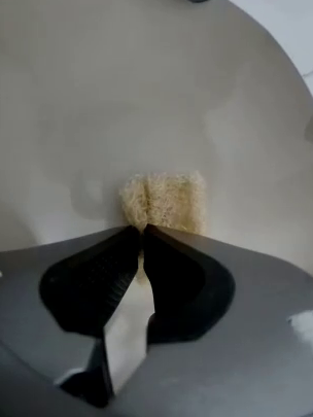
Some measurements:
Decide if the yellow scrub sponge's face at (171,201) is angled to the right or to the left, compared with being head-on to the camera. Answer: to the right
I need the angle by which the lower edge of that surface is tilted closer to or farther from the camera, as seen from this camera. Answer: 13° farther from the camera
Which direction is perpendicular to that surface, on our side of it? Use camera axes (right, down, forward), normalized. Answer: (0.24, 0.26, -0.93)
